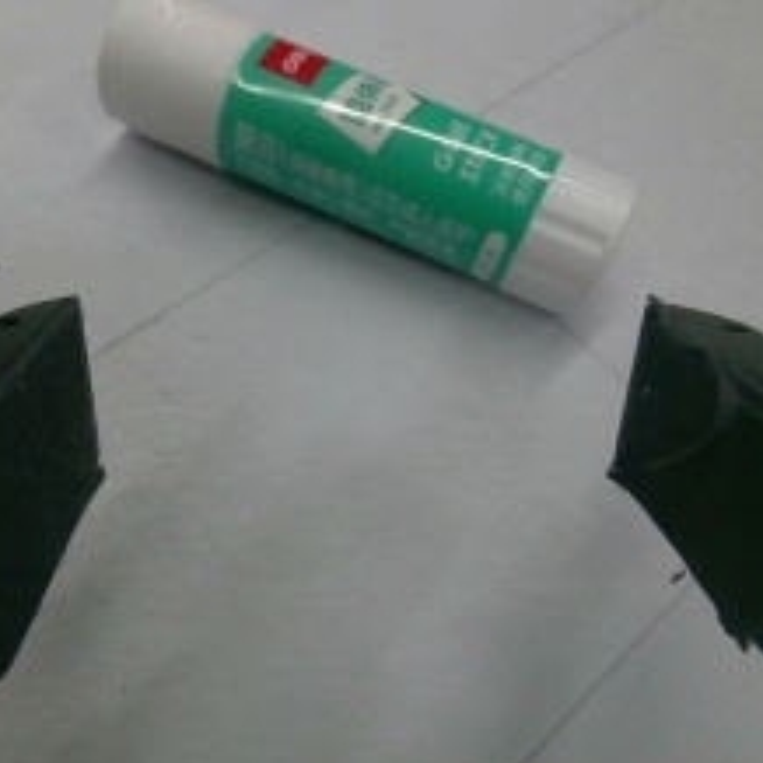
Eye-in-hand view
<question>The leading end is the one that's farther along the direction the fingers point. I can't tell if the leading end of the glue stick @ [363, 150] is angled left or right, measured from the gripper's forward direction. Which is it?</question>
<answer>left</answer>
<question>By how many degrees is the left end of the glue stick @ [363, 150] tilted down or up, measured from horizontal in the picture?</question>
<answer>22° up</answer>
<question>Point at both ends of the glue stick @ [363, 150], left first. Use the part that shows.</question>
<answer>[103, 44] and [611, 252]</answer>
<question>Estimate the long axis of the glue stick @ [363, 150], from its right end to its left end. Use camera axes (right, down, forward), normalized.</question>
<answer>x=-0.91, y=-0.41, z=0.06</answer>
